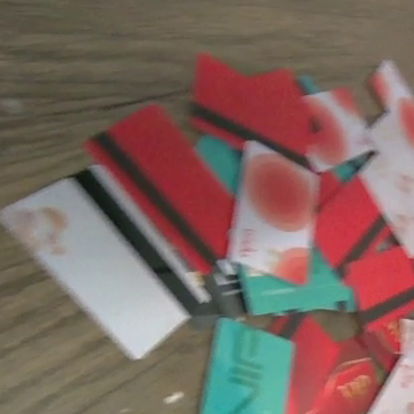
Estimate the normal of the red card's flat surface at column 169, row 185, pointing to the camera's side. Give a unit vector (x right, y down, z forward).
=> [0.52, -0.33, -0.79]
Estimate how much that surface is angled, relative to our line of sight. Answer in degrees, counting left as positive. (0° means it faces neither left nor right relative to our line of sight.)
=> -31
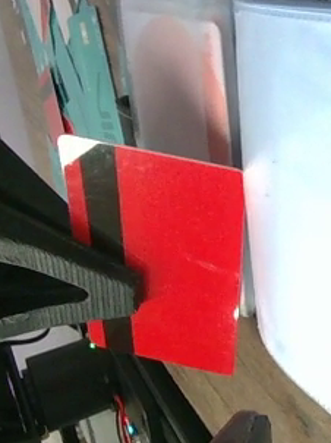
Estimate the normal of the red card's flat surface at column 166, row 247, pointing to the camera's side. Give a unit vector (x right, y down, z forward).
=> [-0.39, 0.53, -0.75]
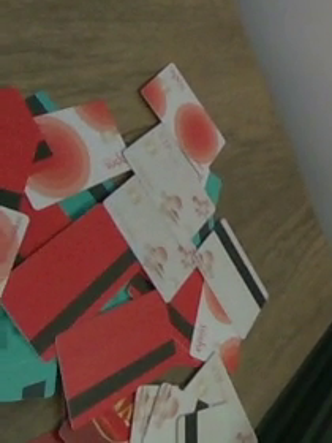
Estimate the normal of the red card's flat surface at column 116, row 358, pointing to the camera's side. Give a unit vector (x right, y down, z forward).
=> [0.75, -0.17, -0.64]
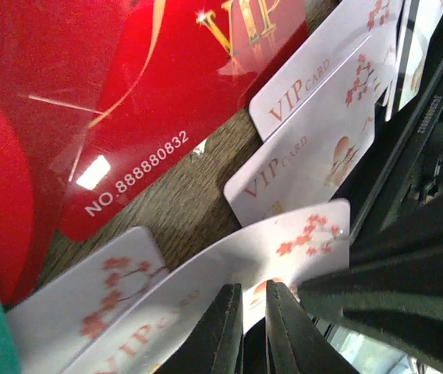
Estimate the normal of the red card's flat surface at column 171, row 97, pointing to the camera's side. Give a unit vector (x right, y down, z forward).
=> [0.66, 0.28, -0.70]
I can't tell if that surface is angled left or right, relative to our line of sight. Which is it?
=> Right
